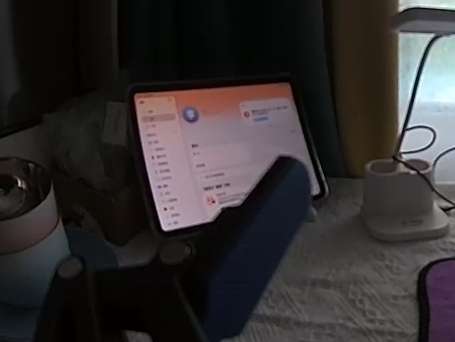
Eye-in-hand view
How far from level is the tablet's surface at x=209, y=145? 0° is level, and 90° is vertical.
65°
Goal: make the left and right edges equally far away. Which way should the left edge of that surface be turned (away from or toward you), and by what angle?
turn it away from me by 17°
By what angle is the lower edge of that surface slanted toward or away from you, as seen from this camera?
toward by 12°
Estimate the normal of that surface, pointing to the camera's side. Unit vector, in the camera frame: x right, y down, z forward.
[0.31, -0.15, -0.94]
